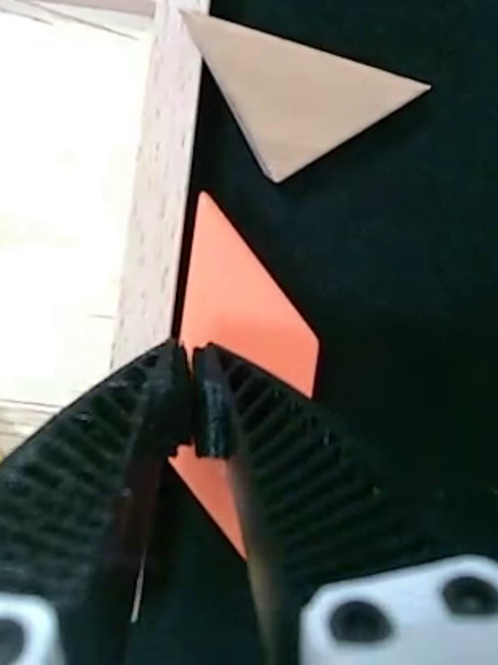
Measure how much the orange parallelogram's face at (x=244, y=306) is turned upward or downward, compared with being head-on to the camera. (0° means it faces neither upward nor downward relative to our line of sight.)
Down by 2 deg

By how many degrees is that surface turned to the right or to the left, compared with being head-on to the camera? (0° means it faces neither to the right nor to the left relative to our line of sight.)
Right by 1 deg

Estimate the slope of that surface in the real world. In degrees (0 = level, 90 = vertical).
1 deg

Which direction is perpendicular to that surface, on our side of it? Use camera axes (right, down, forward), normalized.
[0.02, 0.06, -1.00]

